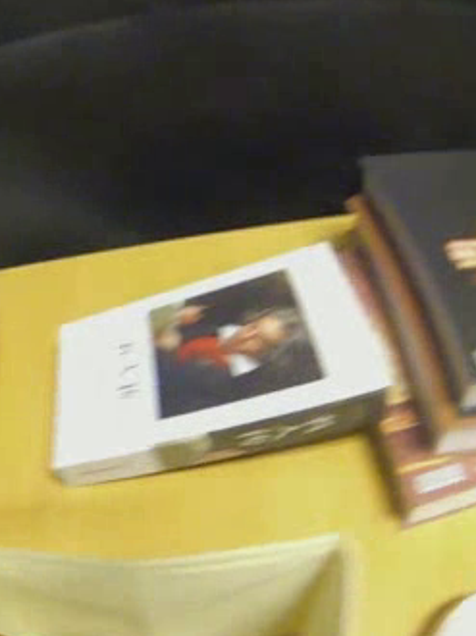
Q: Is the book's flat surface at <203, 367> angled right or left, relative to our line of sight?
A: left
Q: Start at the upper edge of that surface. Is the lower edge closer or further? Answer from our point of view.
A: closer
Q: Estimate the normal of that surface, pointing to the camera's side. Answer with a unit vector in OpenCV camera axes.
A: [-0.27, -0.68, -0.68]
